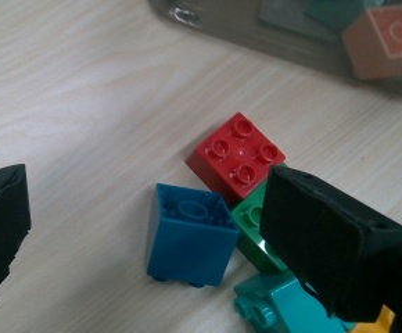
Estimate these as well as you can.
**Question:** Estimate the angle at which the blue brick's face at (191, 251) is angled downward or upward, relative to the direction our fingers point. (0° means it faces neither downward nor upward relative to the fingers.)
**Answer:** 4 deg downward

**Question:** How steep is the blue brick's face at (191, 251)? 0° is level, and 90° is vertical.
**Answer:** 40 deg

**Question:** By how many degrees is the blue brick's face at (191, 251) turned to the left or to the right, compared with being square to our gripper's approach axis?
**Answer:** 4 deg to the left

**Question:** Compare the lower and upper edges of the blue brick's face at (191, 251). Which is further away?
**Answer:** the lower edge

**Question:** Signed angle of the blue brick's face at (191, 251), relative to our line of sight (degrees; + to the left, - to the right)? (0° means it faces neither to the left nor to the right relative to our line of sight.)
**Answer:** -10

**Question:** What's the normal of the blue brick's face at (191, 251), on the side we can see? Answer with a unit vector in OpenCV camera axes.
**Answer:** [0.18, 0.36, -0.92]

